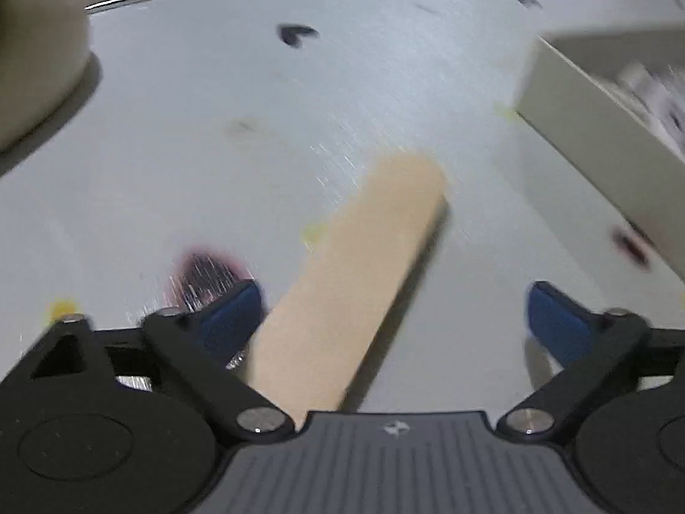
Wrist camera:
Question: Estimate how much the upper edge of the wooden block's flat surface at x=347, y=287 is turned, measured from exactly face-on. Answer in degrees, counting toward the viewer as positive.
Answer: -31

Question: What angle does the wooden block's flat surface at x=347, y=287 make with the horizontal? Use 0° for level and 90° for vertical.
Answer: 3°

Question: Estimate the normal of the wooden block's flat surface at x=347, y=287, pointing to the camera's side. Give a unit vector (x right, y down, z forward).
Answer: x=0.02, y=-0.58, z=-0.82

